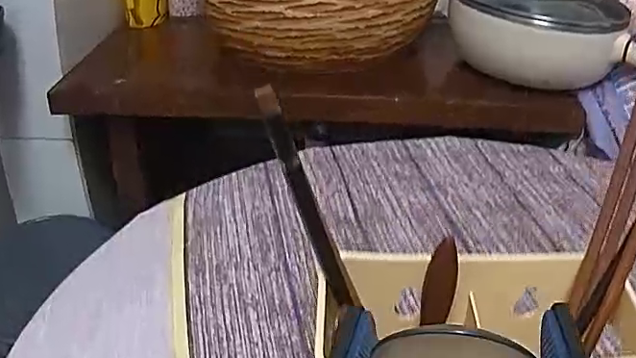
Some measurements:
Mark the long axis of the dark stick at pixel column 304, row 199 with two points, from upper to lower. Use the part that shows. column 262, row 86 and column 351, row 311
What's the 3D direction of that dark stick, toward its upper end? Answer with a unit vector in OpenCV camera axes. x=-0.32, y=-0.85, z=-0.43
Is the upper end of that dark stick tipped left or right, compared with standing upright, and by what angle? 18 deg left.
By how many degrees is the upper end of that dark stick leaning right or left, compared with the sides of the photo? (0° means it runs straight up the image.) 22 deg left.
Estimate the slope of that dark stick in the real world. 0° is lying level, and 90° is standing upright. 71 deg.
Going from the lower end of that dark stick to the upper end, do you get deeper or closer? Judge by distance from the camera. Closer.
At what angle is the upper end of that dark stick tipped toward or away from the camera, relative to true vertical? 6 deg away from the camera.
